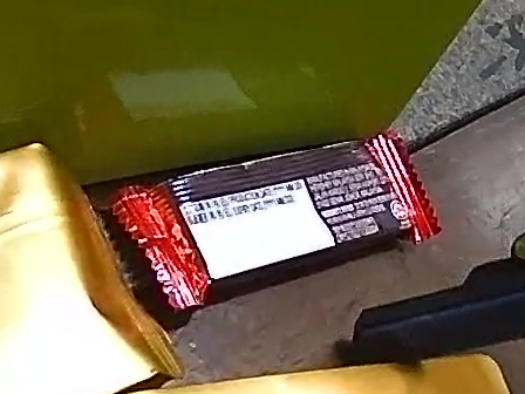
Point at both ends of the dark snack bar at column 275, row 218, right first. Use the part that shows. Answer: column 431, row 181 and column 120, row 257
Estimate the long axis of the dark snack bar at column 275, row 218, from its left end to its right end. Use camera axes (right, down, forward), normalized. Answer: x=0.80, y=-0.18, z=0.58
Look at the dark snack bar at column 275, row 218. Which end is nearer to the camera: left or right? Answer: the left end
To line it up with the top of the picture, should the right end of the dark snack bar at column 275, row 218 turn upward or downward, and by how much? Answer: turn it 14° downward
